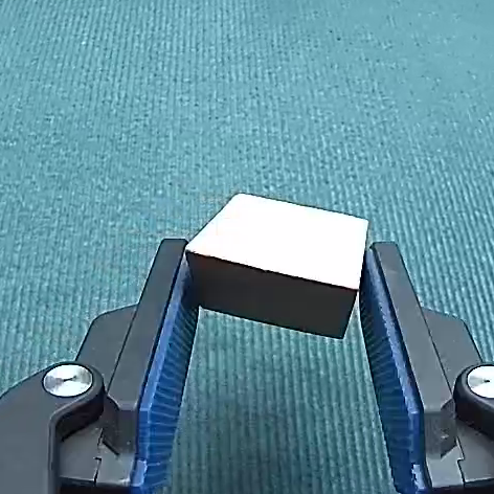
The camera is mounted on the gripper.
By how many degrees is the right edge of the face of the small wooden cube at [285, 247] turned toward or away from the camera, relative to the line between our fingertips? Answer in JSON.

{"direction": "away", "degrees": 5}

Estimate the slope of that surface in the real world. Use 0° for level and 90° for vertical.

27 degrees

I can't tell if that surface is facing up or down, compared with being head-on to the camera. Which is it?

Up

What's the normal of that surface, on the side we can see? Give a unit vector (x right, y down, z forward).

(0.09, -0.84, -0.53)

